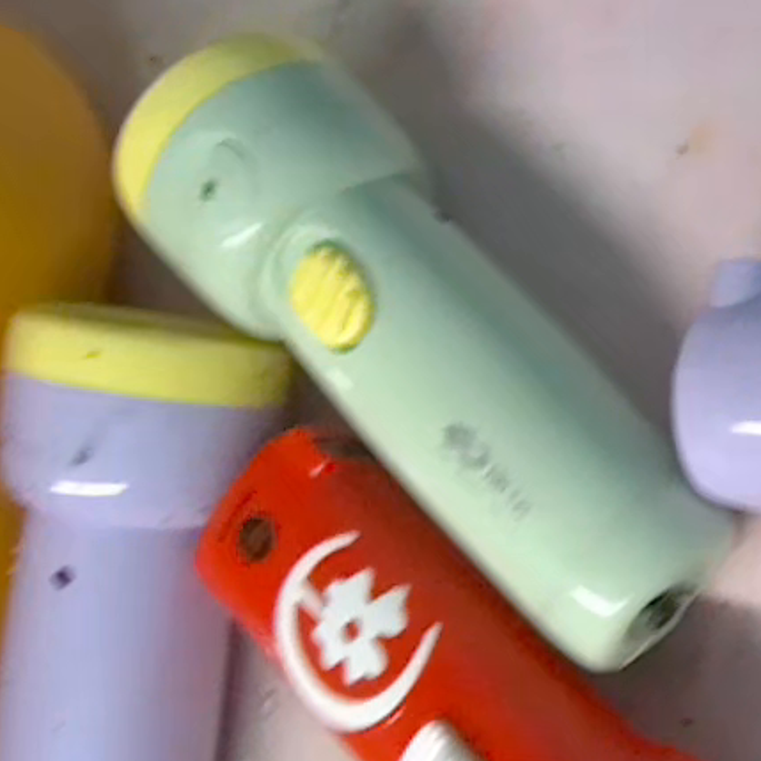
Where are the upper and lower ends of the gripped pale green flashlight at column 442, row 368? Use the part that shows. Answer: column 172, row 67 and column 671, row 625
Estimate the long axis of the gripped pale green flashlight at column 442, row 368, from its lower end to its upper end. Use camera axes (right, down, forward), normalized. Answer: [-0.59, -0.68, 0.42]
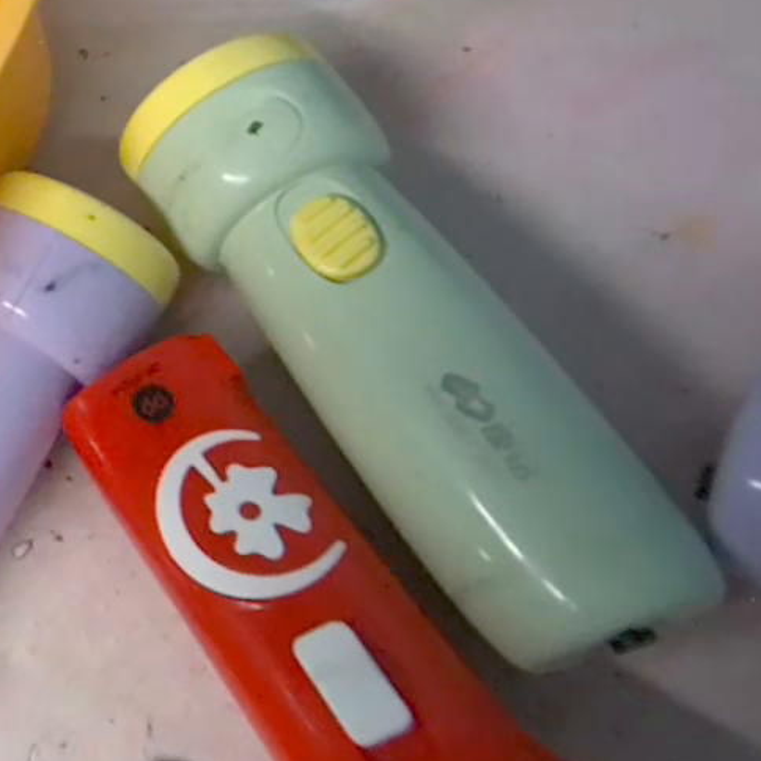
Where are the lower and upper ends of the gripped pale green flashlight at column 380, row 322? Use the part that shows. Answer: column 623, row 643 and column 183, row 65
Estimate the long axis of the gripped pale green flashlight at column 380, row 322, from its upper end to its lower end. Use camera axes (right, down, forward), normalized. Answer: [0.51, 0.83, -0.21]
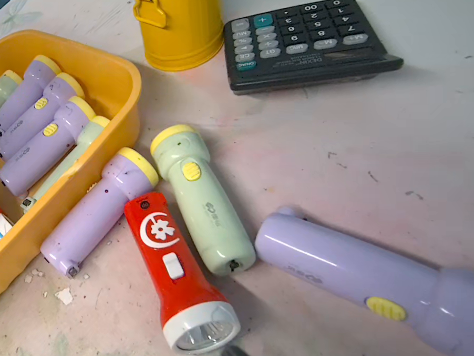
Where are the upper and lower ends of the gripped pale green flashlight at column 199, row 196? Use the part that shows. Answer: column 167, row 128 and column 235, row 271
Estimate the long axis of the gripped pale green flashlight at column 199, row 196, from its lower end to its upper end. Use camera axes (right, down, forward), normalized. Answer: [-0.41, -0.79, 0.45]
